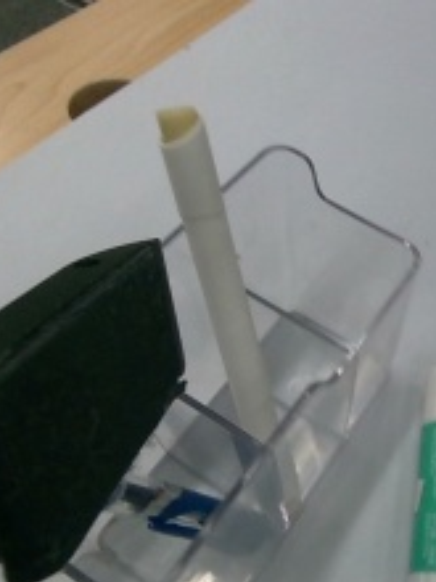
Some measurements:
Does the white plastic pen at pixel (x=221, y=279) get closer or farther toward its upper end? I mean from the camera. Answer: Closer.
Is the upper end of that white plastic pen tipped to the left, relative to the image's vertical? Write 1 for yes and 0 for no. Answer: 1
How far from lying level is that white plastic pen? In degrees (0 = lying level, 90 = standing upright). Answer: 61 degrees.
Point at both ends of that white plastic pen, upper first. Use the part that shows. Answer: (x=174, y=108) and (x=265, y=437)
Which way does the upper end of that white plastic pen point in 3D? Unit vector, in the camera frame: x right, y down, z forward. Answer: [-0.23, -0.87, -0.44]
